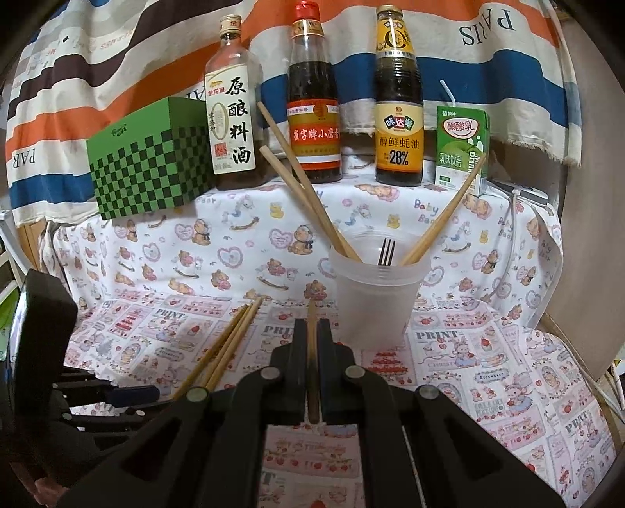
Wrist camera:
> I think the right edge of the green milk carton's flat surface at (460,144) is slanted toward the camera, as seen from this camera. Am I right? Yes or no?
Yes.
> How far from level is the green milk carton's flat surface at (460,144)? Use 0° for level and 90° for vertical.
89°.
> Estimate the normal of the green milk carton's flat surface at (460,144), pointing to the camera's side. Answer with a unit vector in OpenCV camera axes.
[-0.77, 0.32, -0.55]
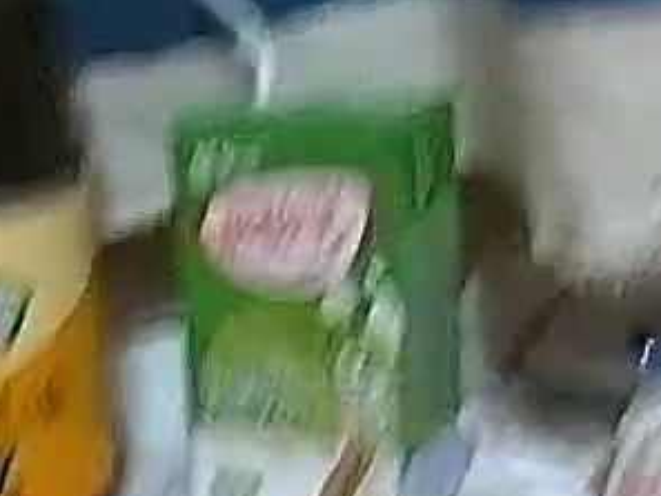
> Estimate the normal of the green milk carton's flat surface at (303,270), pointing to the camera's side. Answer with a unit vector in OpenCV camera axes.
[-0.42, 0.26, -0.87]
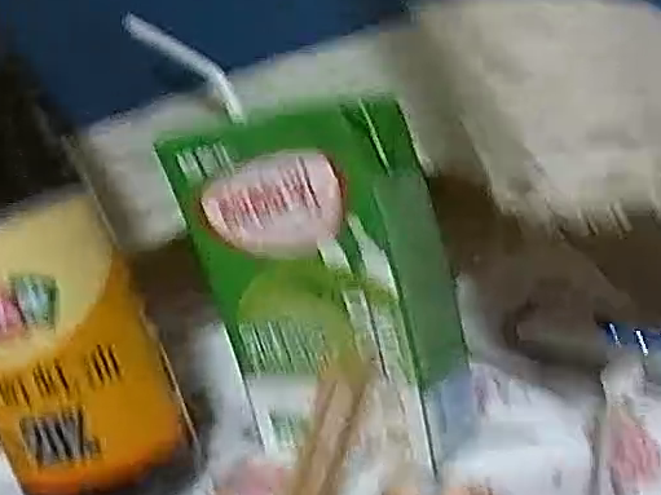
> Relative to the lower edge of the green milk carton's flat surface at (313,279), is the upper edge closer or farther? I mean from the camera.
Closer.
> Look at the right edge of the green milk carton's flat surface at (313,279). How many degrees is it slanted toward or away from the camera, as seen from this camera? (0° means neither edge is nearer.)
Toward by 30°.
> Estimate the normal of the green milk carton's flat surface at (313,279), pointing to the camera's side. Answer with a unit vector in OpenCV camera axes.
[-0.46, 0.24, -0.86]
